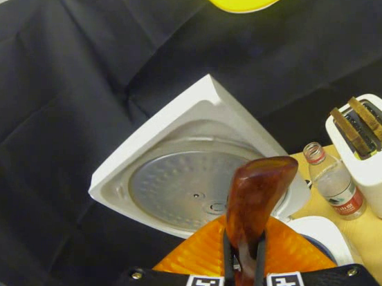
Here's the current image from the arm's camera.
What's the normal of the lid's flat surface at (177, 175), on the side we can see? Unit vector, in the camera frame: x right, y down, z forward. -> [0.01, 0.64, -0.77]
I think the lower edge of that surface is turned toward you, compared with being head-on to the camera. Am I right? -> No.
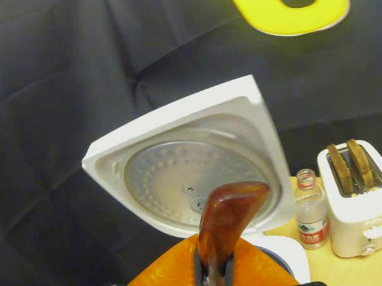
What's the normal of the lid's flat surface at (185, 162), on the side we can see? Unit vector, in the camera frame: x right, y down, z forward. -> [-0.13, 0.60, -0.79]
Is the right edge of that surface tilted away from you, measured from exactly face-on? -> No.
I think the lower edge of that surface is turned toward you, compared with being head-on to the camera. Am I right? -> No.
